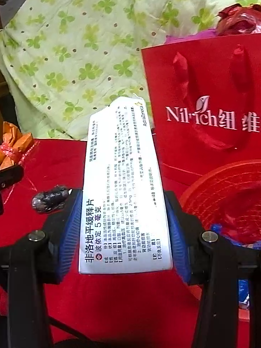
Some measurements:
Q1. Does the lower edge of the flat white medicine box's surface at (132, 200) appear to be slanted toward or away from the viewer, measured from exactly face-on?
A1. toward the viewer

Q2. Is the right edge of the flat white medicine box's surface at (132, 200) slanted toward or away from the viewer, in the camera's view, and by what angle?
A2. toward the viewer by 5 degrees

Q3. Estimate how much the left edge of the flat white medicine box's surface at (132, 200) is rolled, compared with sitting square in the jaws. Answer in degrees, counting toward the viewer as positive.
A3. -8

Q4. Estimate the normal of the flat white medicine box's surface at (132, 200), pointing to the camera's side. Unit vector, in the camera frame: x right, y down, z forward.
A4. (-0.10, -0.46, -0.88)

